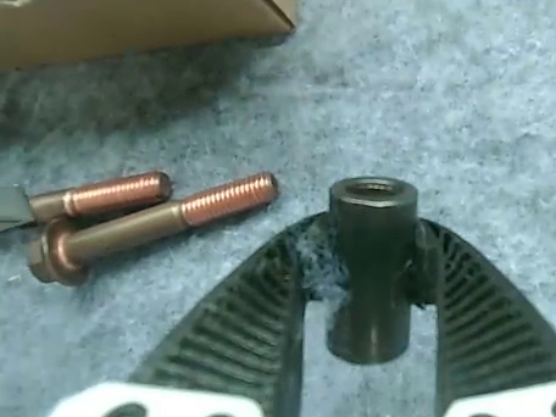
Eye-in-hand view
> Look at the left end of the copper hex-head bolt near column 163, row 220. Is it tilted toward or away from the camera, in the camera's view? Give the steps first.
Ends: left column 28, row 265; right column 277, row 182
Axis, right to left (right, down, forward): x=-0.91, y=0.29, z=0.28
Result: away
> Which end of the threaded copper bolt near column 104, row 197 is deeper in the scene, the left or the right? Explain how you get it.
Ends: right column 171, row 185; left column 31, row 209
Axis, left to right (right, down, forward): x=0.95, y=-0.15, z=-0.26
Result: left
